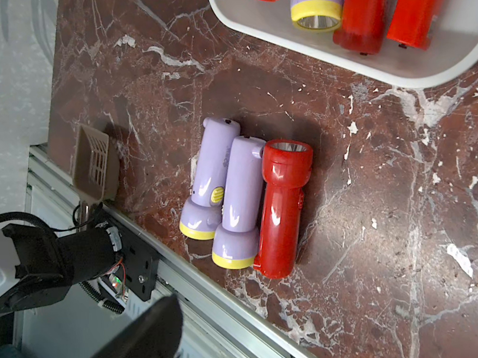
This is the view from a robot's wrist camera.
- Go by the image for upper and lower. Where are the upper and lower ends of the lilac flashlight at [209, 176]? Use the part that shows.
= [220, 117] and [197, 239]
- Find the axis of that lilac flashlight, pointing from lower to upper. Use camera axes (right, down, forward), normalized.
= (0.18, -0.94, -0.29)
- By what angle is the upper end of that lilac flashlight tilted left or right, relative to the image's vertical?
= Right by 11 degrees.
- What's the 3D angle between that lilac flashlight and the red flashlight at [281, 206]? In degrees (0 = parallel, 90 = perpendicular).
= 10 degrees.
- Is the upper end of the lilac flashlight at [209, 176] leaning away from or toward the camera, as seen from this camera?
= Toward the camera.
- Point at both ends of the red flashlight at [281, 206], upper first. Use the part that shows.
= [287, 140] and [275, 278]
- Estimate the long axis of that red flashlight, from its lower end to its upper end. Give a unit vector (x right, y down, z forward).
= (0.03, -0.92, -0.38)
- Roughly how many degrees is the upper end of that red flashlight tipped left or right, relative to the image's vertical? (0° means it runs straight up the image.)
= Right by 5 degrees.
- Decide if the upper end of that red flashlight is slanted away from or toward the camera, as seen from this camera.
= Toward the camera.
